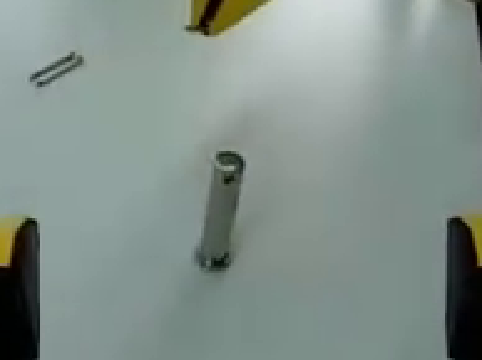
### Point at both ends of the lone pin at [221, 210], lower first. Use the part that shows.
[210, 269] and [231, 151]

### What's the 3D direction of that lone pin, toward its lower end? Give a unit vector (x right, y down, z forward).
(-0.15, 0.75, 0.65)

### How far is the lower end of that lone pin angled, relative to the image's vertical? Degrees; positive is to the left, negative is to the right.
10

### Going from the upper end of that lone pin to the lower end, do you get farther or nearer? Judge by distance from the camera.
farther

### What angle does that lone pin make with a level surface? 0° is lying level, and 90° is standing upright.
89 degrees

